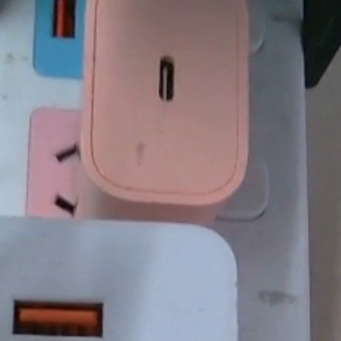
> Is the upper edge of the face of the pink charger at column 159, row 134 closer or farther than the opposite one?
farther
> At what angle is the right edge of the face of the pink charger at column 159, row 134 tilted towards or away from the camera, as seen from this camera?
away by 12°
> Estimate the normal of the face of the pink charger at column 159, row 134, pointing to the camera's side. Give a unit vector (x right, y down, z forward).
[0.21, -0.37, -0.91]
